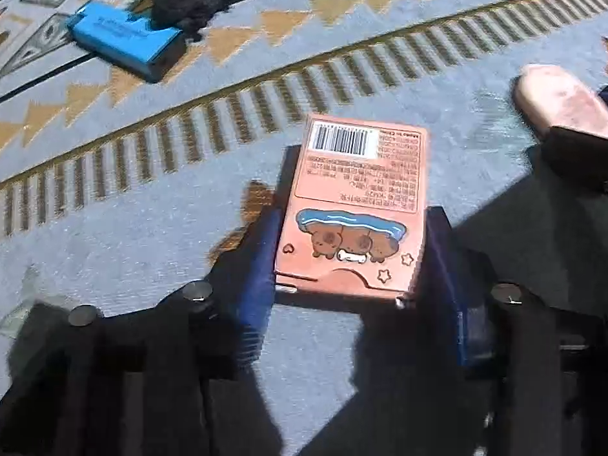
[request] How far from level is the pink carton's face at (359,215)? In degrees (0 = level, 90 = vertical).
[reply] 4°
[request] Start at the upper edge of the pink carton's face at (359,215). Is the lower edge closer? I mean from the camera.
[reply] yes
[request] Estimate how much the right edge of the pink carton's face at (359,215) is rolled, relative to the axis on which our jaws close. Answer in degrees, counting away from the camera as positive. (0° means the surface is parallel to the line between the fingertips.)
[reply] 2
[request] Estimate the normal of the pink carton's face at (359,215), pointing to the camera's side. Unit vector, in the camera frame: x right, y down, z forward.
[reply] [-0.05, -0.28, -0.96]
